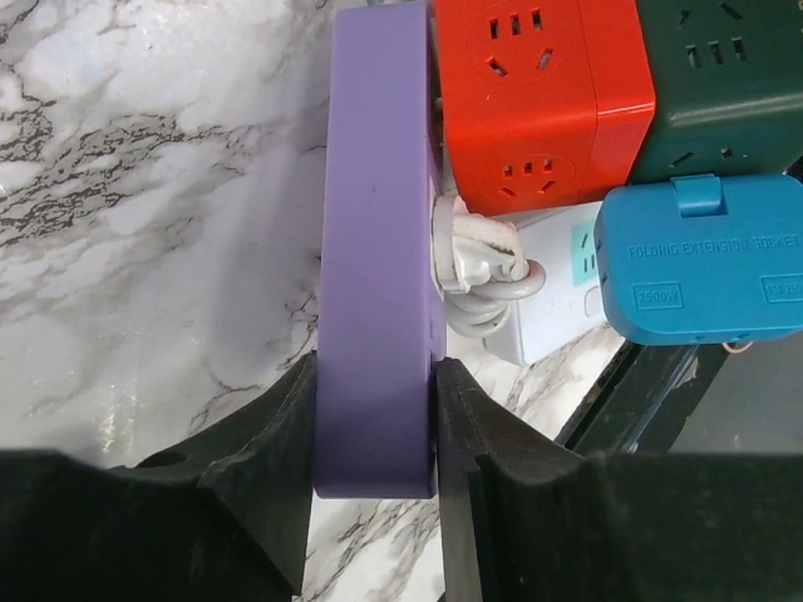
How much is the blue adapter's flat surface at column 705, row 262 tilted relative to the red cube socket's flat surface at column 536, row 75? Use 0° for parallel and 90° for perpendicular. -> 6°
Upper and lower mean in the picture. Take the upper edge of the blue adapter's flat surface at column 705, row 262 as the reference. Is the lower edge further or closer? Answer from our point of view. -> closer
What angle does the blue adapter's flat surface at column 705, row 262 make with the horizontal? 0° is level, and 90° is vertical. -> 53°
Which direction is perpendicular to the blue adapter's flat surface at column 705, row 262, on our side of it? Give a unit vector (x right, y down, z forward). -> (-0.17, -0.30, -0.94)
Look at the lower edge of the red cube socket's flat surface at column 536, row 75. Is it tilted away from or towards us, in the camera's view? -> towards us
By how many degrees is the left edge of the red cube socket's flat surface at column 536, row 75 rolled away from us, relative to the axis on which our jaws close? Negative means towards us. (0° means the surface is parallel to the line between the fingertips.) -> 6
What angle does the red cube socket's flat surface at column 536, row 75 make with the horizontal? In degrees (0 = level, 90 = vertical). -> 48°
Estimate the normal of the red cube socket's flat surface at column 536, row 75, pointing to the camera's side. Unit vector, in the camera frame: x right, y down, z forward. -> (-0.11, -0.22, -0.97)
